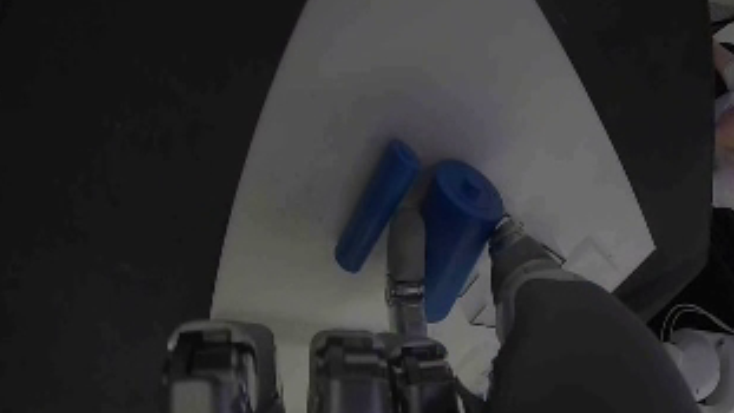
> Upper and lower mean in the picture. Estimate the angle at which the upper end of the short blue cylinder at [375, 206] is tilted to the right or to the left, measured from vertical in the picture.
To the right by 29°
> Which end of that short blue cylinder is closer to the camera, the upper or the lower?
The upper end
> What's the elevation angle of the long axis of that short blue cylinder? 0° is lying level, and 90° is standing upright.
1°
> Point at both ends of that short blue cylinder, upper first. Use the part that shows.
[409, 147] and [343, 267]
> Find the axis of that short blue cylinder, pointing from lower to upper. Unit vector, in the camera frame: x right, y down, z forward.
x=0.49, y=-0.74, z=-0.46
